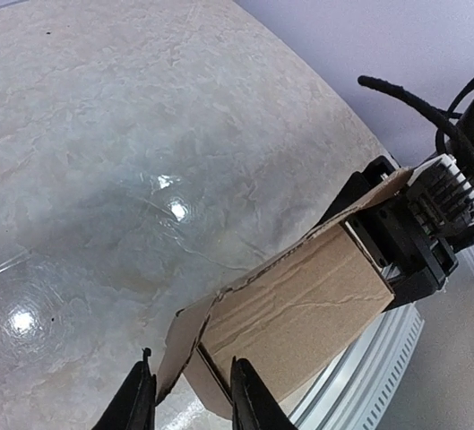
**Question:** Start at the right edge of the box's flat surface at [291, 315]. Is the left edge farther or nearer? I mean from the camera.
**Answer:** nearer

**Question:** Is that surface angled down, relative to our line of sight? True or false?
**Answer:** false

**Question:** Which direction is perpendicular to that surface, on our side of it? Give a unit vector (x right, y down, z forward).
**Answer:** (0.20, -0.54, -0.82)

